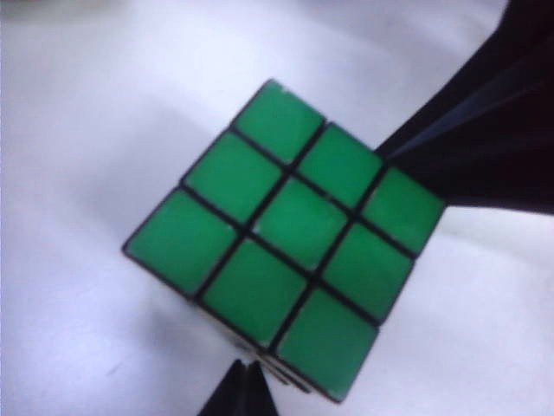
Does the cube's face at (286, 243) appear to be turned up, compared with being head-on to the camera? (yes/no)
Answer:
Yes.
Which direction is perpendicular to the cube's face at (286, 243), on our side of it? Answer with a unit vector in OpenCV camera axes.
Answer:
[0.19, -0.31, -0.93]
